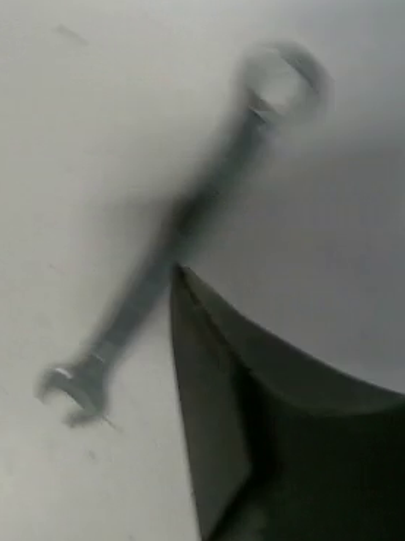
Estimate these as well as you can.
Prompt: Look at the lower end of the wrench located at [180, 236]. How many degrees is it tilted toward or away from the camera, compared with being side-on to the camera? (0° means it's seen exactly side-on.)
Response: away by 34 deg

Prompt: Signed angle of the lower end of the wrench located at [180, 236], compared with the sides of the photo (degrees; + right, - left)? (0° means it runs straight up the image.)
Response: -34

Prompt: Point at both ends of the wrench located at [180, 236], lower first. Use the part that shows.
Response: [59, 417] and [304, 49]

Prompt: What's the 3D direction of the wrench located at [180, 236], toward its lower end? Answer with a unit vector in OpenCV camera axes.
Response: [-0.50, 0.70, 0.51]

